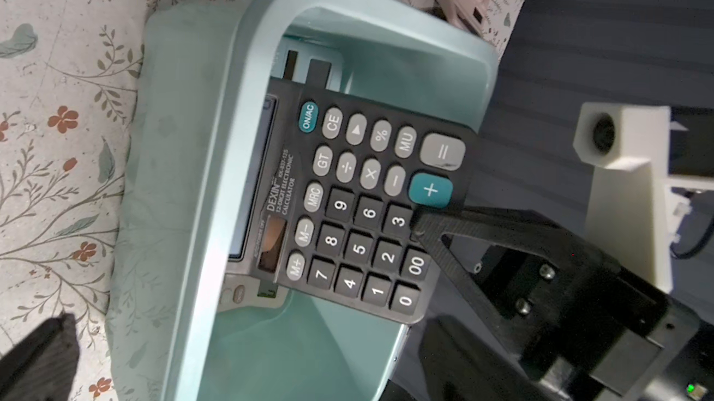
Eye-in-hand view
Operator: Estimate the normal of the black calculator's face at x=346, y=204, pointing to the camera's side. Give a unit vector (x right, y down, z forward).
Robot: [0.15, 0.31, -0.94]
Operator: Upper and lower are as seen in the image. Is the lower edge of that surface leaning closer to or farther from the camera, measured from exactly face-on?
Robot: farther
